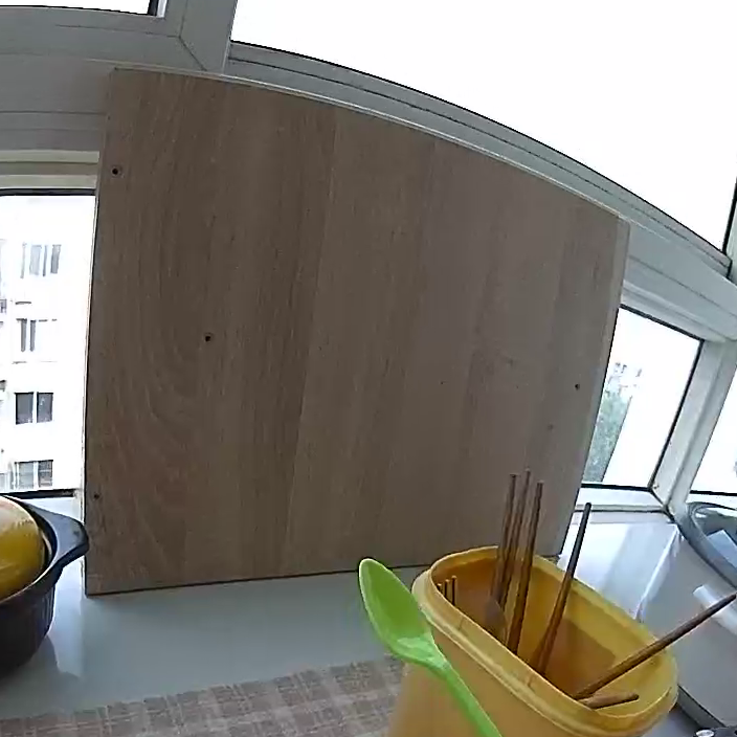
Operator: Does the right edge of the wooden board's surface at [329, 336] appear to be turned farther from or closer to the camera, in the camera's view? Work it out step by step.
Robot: Normal (right, down, forward): x=0.53, y=0.17, z=-0.83
Result: farther
